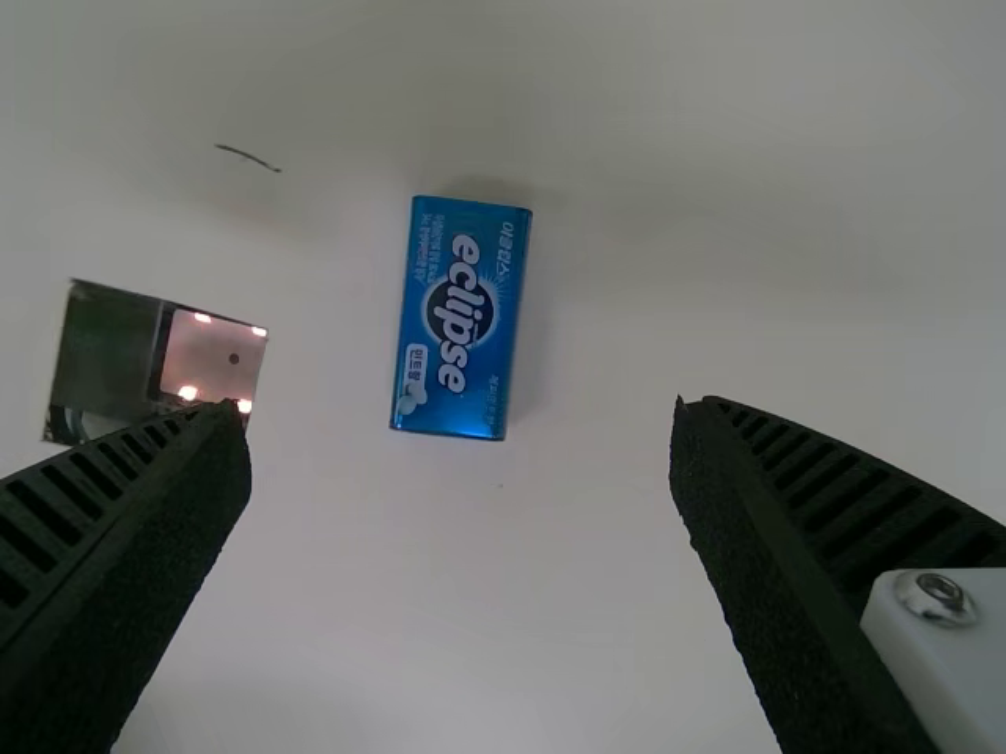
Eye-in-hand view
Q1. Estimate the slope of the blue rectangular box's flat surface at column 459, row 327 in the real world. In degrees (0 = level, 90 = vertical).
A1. 5°

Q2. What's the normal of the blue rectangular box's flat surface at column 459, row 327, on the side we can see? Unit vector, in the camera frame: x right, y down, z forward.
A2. (0.04, 0.04, -1.00)

